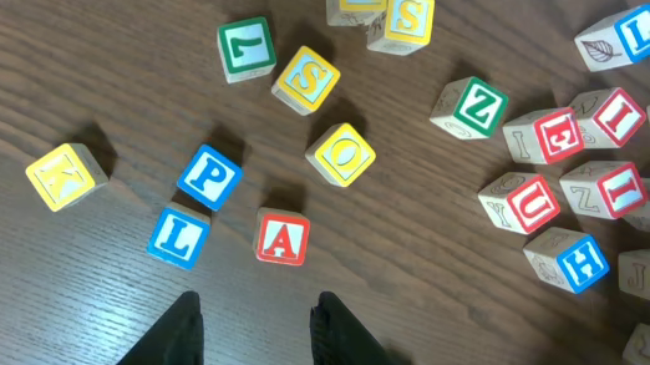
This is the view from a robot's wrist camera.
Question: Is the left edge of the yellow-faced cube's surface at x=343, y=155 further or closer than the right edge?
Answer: Closer.

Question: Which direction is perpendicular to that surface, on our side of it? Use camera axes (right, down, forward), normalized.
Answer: x=0.23, y=0.09, z=-0.97

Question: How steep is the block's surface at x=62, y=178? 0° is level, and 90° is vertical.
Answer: 1°.

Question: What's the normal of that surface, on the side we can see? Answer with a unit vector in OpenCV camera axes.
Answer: x=0.27, y=0.06, z=-0.96

